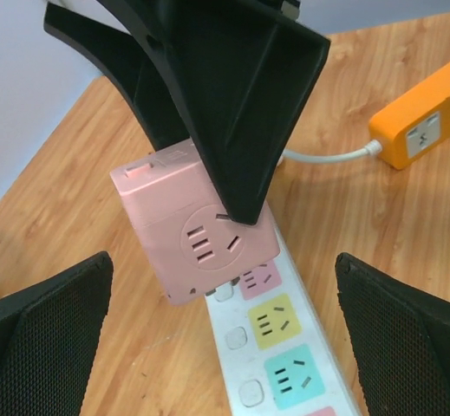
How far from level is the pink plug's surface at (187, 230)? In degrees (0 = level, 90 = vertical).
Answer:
68 deg
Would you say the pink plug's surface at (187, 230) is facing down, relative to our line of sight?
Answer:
yes
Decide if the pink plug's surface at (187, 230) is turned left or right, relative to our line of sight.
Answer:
right
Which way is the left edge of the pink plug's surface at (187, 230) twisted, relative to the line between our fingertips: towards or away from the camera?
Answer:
towards
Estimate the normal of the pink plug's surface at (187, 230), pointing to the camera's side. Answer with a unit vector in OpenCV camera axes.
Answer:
x=0.28, y=0.28, z=-0.92
